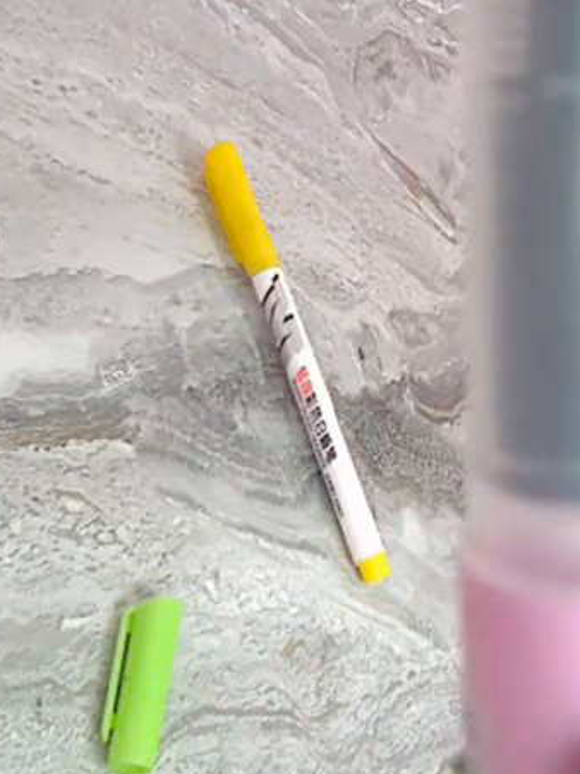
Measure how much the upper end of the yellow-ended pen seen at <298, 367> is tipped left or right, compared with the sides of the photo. Left by 20 deg.
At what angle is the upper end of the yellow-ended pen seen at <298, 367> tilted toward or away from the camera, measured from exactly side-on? Away from the camera by 10 deg.
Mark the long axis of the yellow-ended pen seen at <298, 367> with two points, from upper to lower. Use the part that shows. <216, 147> and <378, 581>
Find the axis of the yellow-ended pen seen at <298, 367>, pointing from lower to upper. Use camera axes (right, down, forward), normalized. (-0.36, -0.92, 0.15)
